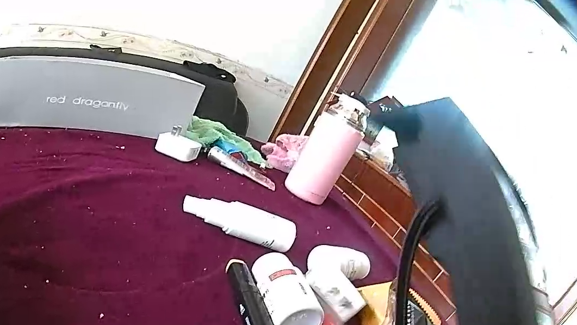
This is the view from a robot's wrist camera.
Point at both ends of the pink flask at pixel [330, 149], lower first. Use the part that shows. [301, 198] and [358, 101]
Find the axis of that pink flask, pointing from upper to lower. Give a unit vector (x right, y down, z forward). (-0.47, 0.87, 0.12)
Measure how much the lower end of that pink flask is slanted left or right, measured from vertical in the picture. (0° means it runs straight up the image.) Left by 30 degrees.
